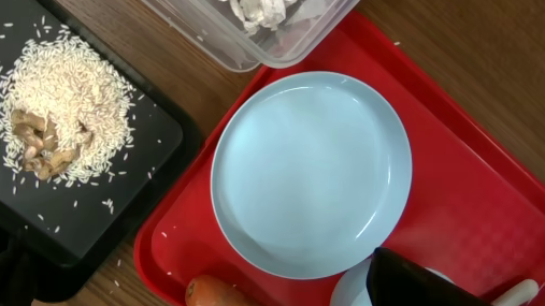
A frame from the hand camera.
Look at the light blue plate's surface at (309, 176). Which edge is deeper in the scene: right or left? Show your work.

Normal (right, down, forward): (0.31, 0.16, -0.94)
Result: the right edge

